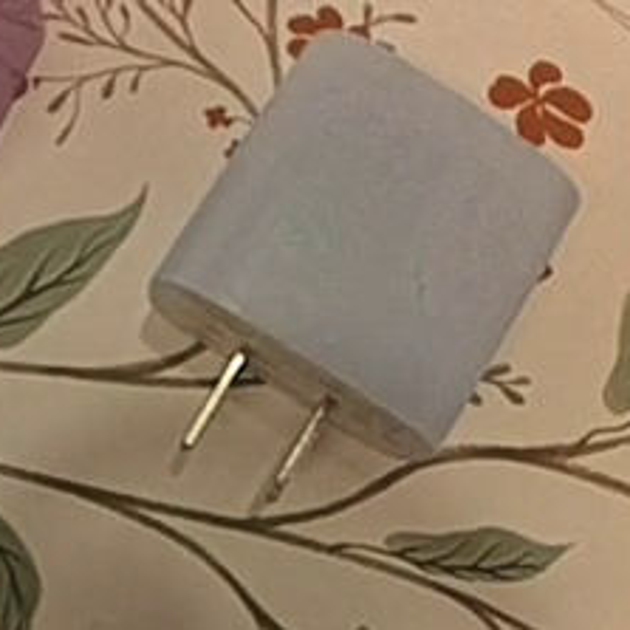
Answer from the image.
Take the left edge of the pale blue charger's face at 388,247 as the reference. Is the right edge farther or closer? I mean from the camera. Farther
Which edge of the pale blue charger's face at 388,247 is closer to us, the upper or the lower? The lower edge
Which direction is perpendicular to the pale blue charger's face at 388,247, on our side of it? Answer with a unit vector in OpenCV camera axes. (0.19, -0.22, -0.96)
